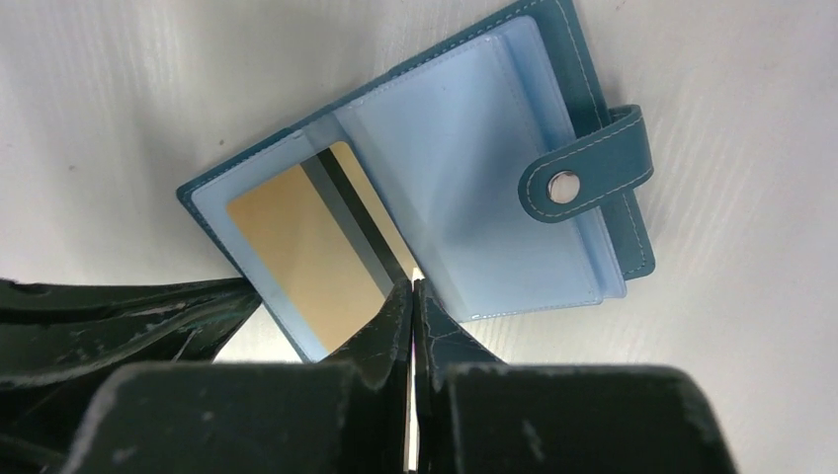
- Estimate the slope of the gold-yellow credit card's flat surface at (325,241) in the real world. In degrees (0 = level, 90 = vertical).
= 5°
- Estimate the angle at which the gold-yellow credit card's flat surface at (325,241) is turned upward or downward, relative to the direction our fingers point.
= 29° up
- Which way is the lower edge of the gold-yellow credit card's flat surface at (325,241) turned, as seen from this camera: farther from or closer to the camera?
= Farther
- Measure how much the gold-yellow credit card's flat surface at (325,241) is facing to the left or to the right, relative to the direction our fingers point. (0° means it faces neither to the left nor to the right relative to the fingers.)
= 5° left
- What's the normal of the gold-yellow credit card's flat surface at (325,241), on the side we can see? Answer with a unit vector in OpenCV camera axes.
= (-0.07, 0.37, -0.93)
